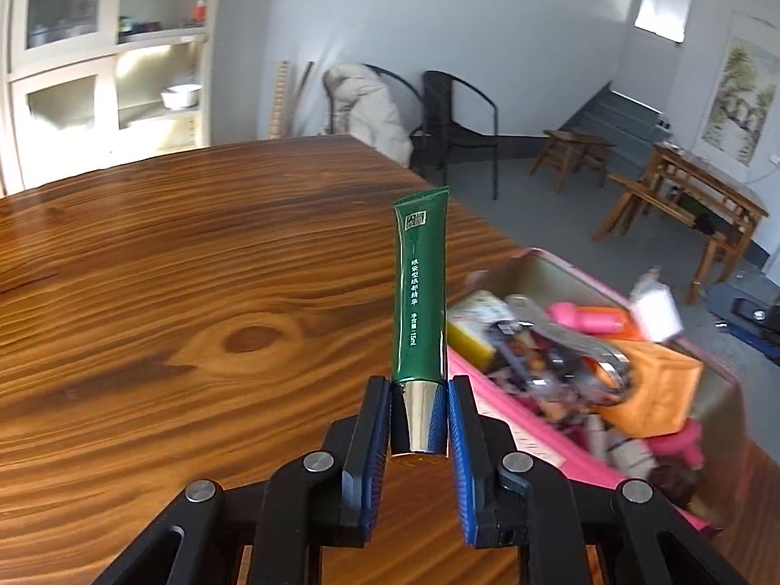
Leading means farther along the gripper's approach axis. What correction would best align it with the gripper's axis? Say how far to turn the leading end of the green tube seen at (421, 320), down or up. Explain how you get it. Ends: upper (422, 186); lower (419, 454)
Axis, lower to upper (right, down, forward): x=0.06, y=-0.80, z=0.60
Fingers: x=0.06, y=-0.28, z=0.96
Result: Turn it down by 37°
